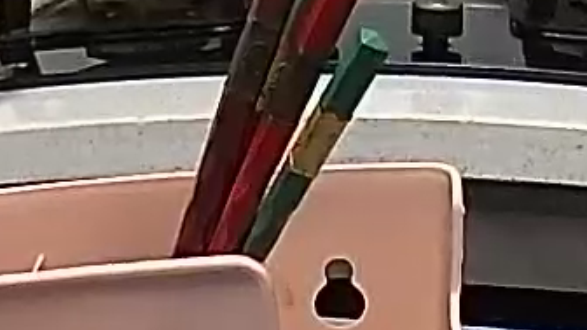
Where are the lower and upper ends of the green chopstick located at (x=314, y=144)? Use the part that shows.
(x=251, y=255) and (x=379, y=34)

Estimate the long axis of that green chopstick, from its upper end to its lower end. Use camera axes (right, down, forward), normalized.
x=-0.39, y=0.72, z=0.58

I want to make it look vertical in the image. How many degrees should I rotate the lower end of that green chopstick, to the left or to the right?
Turn it 30 deg to the right.

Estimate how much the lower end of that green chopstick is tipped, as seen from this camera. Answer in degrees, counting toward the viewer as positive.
-35

